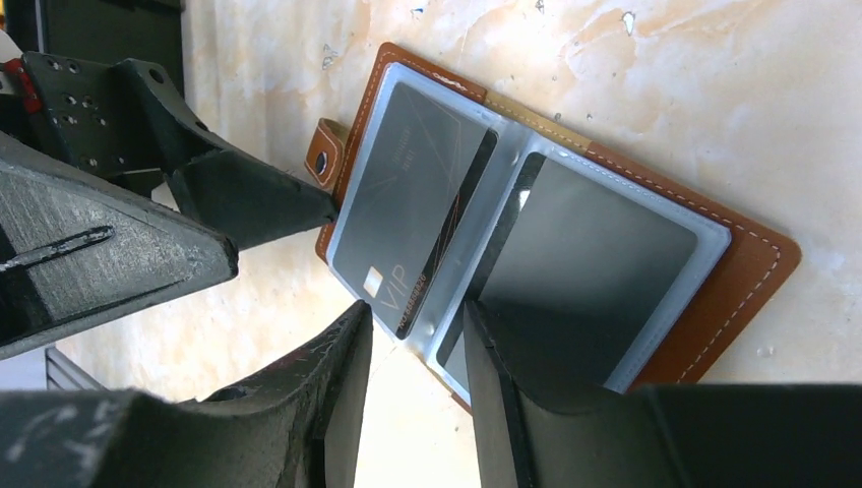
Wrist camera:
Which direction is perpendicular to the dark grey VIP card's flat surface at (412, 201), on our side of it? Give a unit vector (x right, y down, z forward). x=-0.64, y=0.05, z=-0.76
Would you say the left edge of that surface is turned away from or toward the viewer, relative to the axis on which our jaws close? away from the viewer
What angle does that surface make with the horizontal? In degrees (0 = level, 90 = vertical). 1°
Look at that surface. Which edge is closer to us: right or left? the right edge
